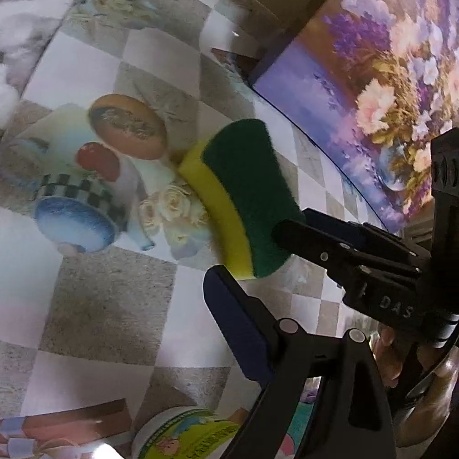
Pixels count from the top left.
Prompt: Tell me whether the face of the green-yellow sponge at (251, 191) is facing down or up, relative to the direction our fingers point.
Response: Up.

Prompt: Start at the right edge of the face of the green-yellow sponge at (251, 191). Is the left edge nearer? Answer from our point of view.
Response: Yep.

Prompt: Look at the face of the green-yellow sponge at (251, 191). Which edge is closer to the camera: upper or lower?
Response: The lower edge.

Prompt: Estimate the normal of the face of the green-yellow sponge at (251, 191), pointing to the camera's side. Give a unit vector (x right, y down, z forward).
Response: (0.70, -0.09, -0.70)

